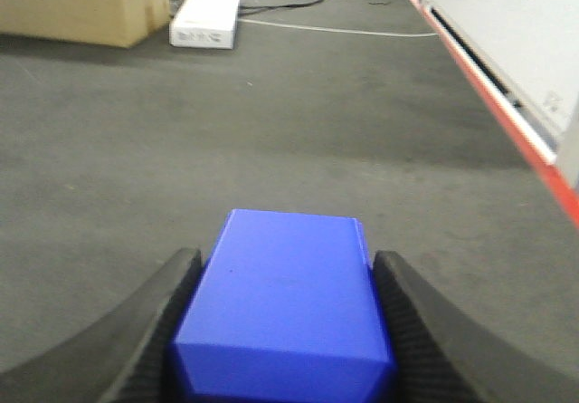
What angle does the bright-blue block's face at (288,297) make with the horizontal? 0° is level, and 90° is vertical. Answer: 12°
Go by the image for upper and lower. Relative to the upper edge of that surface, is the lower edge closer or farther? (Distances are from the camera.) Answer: Closer
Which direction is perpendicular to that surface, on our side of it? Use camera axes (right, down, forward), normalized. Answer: x=0.07, y=-0.91, z=-0.40
